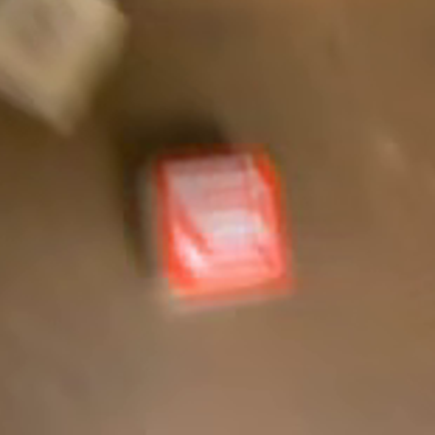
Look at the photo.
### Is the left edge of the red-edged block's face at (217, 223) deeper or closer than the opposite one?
Closer

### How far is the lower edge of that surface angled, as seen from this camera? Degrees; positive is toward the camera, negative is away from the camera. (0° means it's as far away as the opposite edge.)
8

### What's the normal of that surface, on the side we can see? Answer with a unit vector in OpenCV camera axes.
[0.20, -0.14, -0.97]

